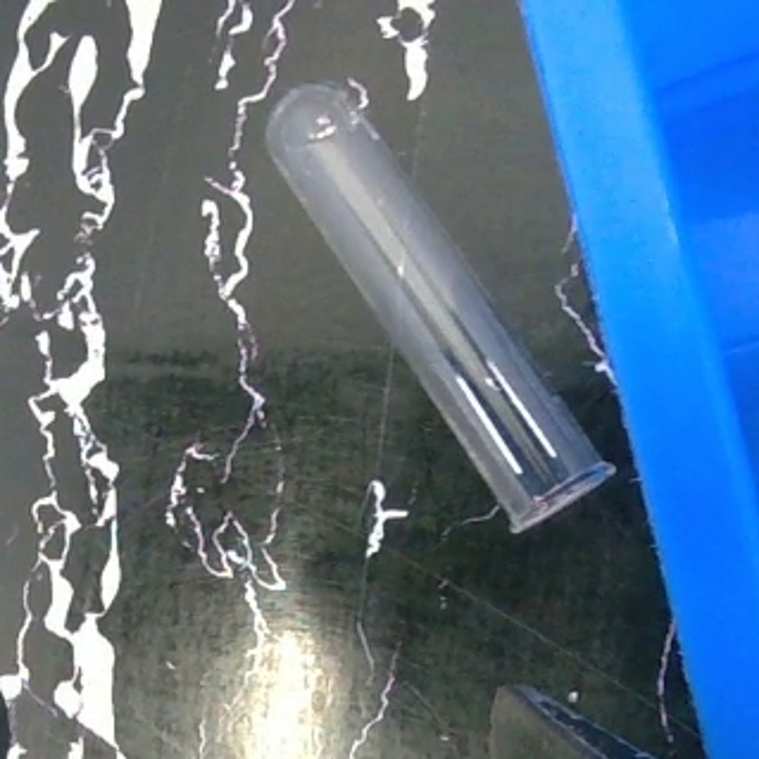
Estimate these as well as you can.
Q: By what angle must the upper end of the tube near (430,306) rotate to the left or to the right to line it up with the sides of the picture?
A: turn it 34 deg right
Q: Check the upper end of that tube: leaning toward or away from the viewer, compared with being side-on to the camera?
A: away
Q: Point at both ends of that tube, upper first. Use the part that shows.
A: (287,93) and (563,507)
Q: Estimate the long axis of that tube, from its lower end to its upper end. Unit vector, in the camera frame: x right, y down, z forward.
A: (-0.54, -0.81, 0.24)
